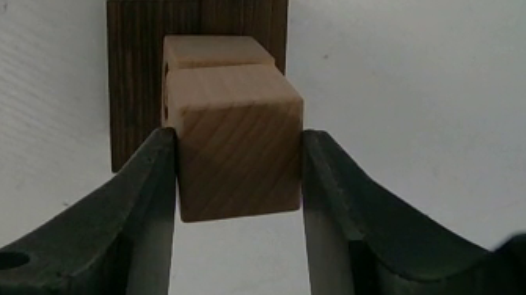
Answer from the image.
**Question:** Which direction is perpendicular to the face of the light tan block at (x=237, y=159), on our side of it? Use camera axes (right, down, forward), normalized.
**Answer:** (0.21, 0.34, -0.92)

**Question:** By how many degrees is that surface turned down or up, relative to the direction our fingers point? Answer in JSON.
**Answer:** {"direction": "up", "degrees": 39}

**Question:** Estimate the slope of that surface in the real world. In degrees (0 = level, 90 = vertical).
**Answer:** 3°

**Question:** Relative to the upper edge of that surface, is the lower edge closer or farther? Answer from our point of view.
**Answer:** Farther

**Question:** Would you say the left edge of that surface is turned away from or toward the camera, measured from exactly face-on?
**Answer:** Toward

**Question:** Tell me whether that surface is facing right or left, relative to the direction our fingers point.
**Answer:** Right

